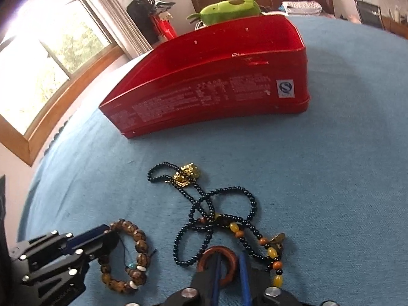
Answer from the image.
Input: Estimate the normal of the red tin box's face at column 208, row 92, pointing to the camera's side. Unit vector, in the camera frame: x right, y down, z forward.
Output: x=-0.22, y=0.77, z=-0.60
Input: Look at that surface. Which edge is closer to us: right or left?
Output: Right
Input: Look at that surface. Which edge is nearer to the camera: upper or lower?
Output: Upper
